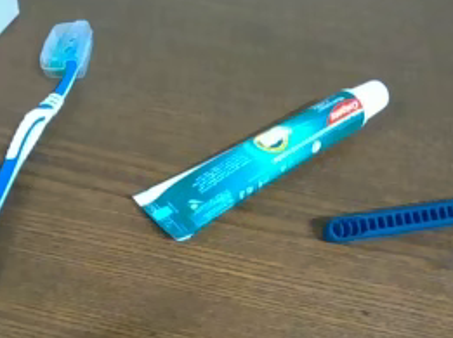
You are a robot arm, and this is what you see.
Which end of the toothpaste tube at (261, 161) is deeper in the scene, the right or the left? Right
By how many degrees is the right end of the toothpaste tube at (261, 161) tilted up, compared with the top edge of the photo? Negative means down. 30
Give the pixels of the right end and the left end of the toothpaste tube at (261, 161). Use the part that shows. (386, 88) and (148, 226)
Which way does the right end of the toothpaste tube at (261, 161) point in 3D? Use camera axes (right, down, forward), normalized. x=0.78, y=-0.44, z=0.44
